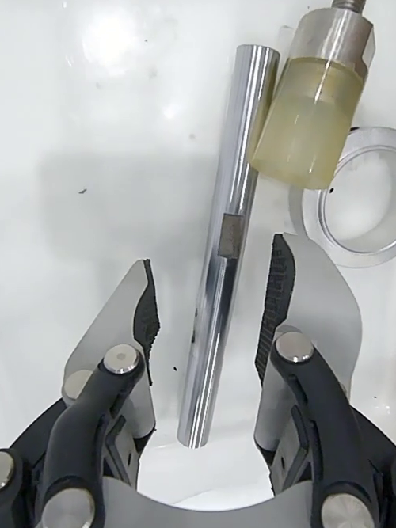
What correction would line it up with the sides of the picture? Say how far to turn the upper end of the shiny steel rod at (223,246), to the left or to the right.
Turn it to the left by 10 degrees.
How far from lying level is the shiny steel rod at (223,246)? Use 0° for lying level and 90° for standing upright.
1 degree.
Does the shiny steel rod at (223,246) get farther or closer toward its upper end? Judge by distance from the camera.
Closer.
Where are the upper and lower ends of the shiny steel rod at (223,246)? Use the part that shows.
(256,44) and (188,446)
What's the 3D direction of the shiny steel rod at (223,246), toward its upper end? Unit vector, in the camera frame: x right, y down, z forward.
(0.14, -0.94, -0.31)
